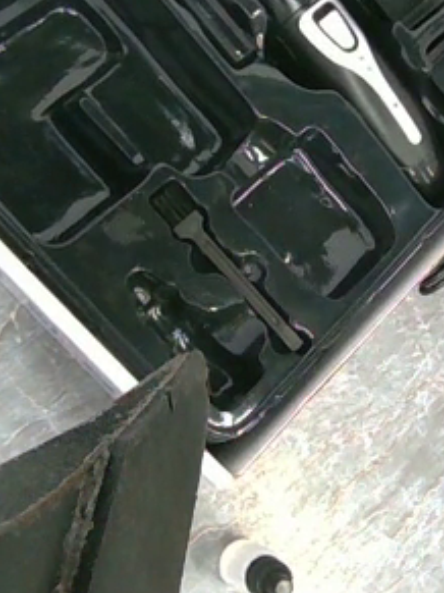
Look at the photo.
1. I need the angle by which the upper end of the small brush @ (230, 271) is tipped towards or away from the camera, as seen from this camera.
4° towards
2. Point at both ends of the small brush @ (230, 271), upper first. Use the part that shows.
(159, 191) and (300, 349)
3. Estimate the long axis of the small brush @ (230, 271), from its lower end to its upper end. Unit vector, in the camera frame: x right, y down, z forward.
(-0.66, -0.74, -0.09)
